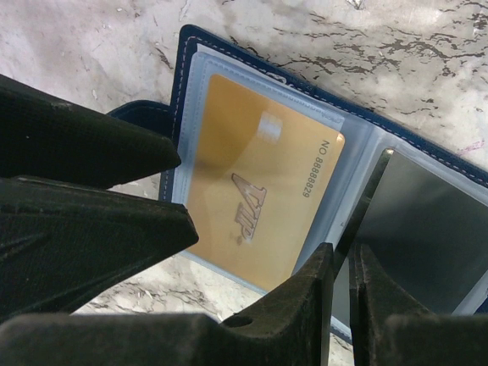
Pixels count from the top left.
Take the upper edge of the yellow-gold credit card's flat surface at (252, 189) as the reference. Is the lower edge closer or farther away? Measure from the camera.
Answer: Farther away
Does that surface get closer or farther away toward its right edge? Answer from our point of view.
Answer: Closer
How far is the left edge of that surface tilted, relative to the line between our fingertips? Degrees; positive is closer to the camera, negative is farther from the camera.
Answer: -15
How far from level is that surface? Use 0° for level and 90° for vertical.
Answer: 7 deg
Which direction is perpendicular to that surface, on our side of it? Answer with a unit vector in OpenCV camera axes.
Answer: [-0.50, 0.34, -0.80]
